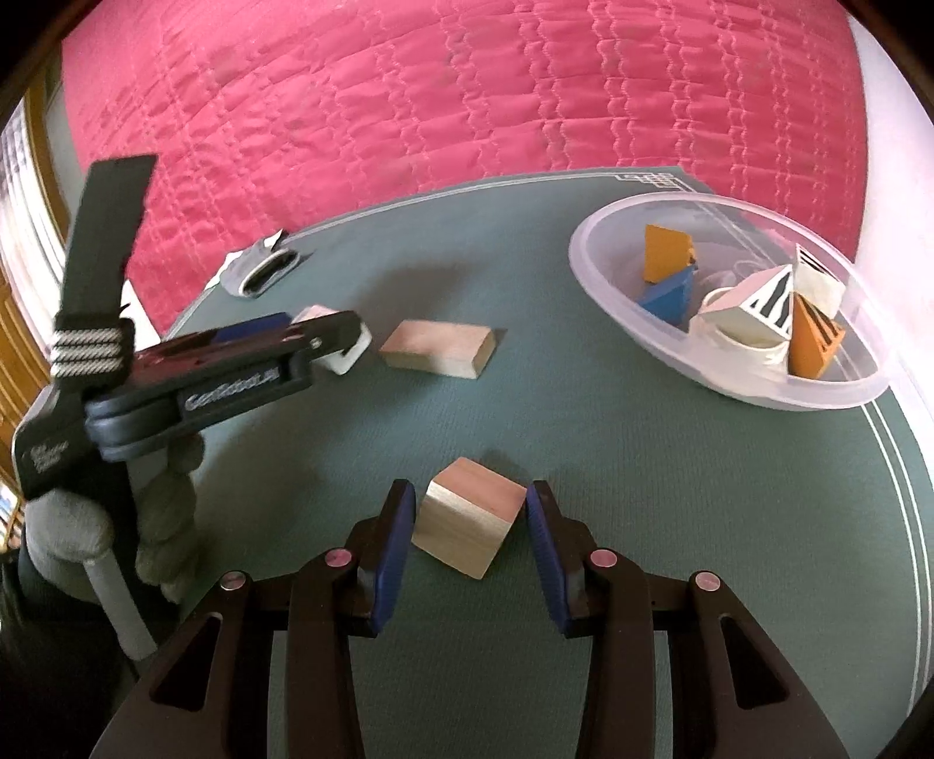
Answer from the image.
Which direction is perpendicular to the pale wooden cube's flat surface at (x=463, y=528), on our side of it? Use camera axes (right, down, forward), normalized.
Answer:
[-0.40, 0.14, -0.91]
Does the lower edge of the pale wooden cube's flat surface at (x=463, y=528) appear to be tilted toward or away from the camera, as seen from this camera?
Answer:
Away from the camera.
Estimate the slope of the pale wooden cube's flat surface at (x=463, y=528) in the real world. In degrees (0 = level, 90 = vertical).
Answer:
51°.
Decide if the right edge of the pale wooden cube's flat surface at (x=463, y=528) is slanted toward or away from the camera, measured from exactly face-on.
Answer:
Toward the camera.
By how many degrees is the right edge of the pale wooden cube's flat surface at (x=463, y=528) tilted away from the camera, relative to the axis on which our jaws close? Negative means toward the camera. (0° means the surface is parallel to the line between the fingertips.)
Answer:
-23
